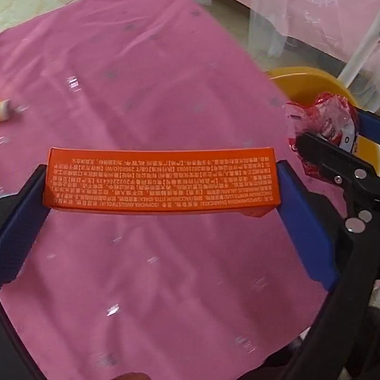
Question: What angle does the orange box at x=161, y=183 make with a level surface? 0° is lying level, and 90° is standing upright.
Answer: 0 deg

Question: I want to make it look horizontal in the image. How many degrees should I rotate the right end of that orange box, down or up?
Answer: 0 deg

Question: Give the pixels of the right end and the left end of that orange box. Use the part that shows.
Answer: x=278, y=177 and x=43, y=179

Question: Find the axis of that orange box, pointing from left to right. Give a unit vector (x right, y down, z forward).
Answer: x=0.99, y=-0.03, z=0.12

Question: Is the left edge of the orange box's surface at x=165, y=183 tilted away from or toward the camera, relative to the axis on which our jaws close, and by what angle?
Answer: 0 deg

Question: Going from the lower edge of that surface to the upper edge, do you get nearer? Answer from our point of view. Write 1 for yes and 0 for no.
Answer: 0

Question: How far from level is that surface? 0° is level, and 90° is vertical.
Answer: 7 deg

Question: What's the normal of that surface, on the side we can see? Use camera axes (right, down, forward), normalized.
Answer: x=0.11, y=-0.17, z=-0.98

